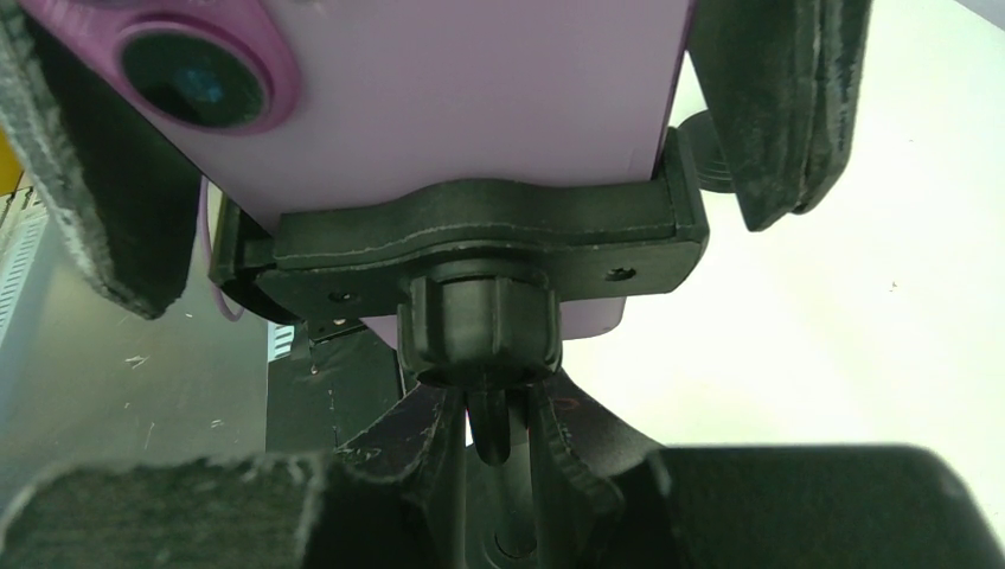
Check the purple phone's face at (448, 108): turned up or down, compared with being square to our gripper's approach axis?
Down.
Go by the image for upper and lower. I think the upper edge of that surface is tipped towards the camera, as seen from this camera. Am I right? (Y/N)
Y
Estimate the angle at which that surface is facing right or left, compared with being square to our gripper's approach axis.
4 degrees right.
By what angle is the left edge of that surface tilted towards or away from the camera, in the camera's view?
0 degrees.
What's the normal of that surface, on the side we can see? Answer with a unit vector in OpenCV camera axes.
(0.06, 0.87, -0.49)
